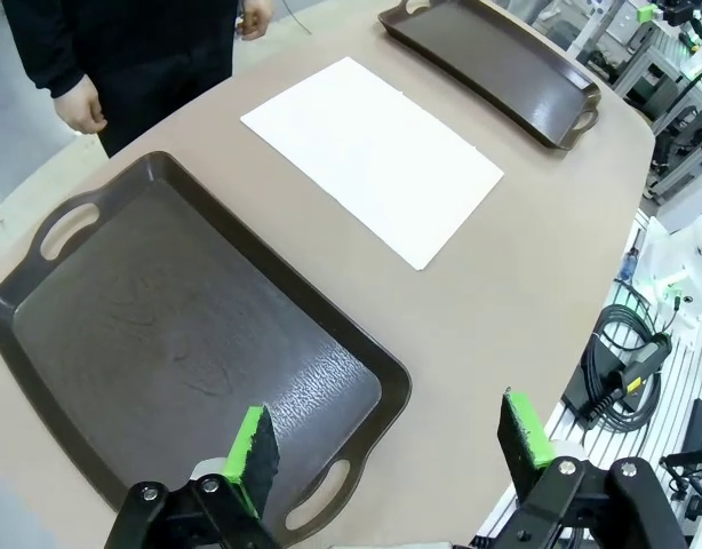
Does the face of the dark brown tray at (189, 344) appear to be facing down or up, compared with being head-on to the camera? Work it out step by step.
Normal (right, down, forward): [0.19, -0.38, -0.91]
Result: Up.
